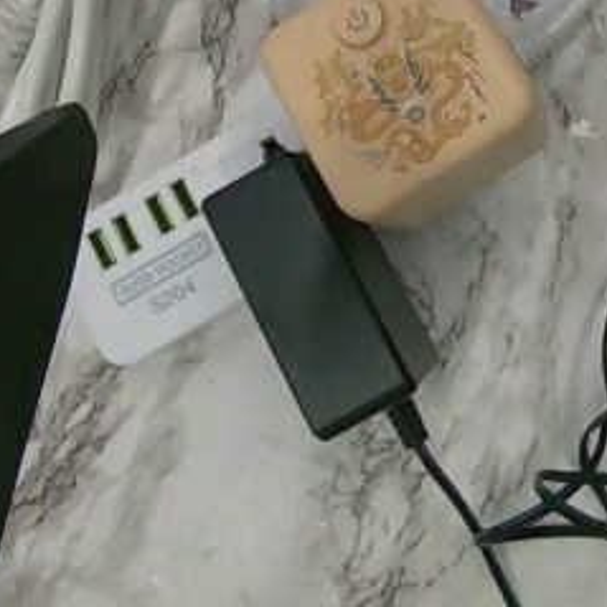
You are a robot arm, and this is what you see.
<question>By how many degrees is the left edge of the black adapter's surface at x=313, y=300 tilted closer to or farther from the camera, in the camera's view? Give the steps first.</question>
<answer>Normal (right, down, forward): [-0.27, 0.14, -0.95]
Result: 15° farther from the camera.</answer>
